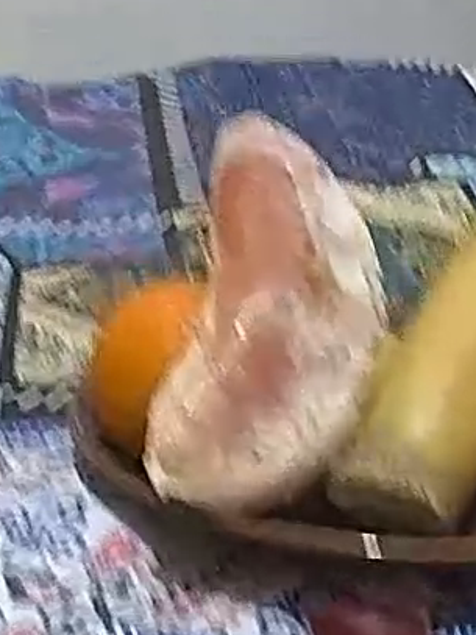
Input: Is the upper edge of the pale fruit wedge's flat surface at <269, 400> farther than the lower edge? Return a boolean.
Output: true
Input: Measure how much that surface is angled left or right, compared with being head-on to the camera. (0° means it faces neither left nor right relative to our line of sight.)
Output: 8 degrees right
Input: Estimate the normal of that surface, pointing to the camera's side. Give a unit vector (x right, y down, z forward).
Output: (0.10, -0.38, -0.92)
